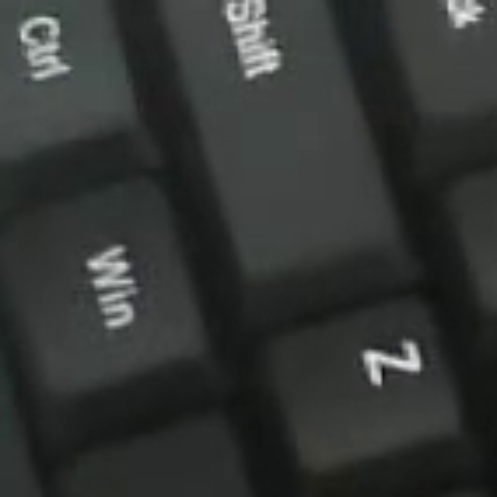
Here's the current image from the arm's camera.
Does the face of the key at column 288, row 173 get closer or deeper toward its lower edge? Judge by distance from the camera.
closer

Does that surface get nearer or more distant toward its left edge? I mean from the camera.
more distant

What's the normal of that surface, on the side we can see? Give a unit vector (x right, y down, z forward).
x=-0.33, y=-0.45, z=-0.83

